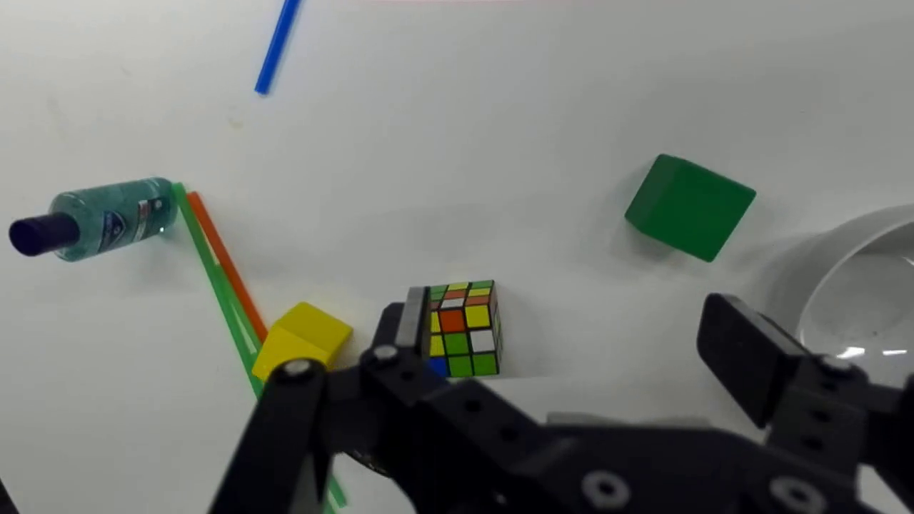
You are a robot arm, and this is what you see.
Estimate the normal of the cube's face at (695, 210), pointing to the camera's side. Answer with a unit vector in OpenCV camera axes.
(-0.21, 0.28, -0.94)
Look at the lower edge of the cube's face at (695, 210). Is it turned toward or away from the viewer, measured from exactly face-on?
Away from the viewer.
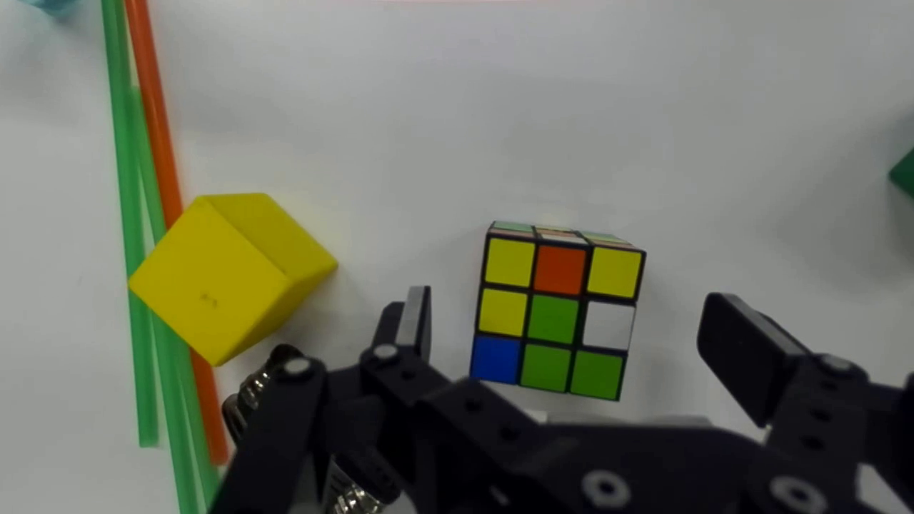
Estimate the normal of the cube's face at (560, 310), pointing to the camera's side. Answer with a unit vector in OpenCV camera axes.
(-0.14, 0.14, -0.98)
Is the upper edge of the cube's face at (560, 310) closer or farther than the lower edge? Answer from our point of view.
Closer.
